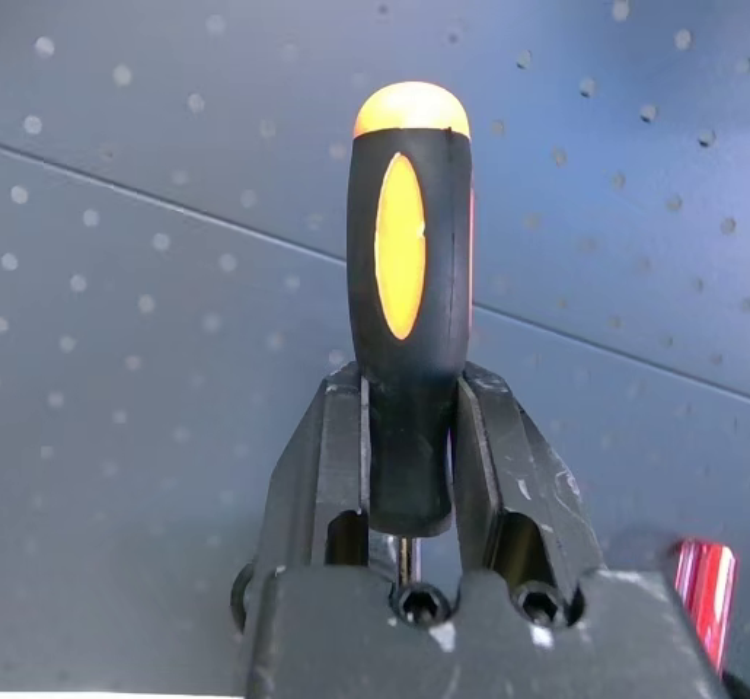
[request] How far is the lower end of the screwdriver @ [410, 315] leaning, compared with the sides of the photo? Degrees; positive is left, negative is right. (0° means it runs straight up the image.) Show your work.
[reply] Ends: lower [408, 538]; upper [411, 82]
Result: 0
